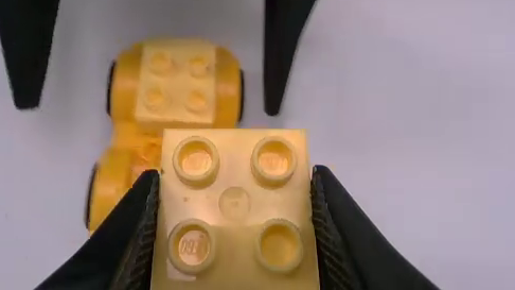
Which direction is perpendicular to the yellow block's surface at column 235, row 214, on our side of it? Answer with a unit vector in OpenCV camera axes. x=0.05, y=-0.22, z=-0.97
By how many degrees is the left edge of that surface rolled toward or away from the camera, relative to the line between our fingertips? 1 degree toward the camera.
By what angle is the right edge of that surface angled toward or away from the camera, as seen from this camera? 0 degrees.
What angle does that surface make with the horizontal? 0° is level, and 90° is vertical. 9 degrees.
